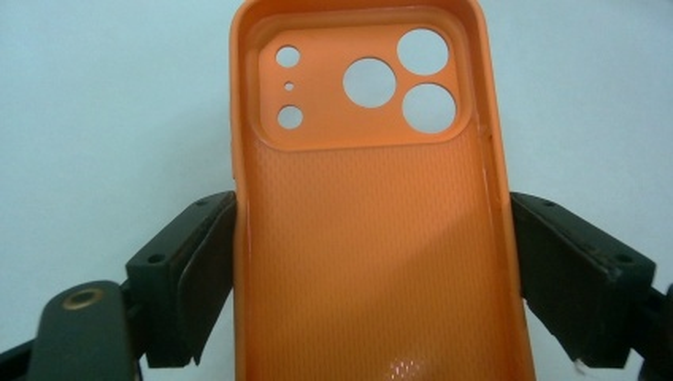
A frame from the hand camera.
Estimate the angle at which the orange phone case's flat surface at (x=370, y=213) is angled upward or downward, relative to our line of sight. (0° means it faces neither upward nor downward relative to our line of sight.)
Upward by 5°.
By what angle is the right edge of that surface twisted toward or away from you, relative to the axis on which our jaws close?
0°.
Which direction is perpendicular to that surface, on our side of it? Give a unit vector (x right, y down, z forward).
[0.01, -0.15, -0.99]
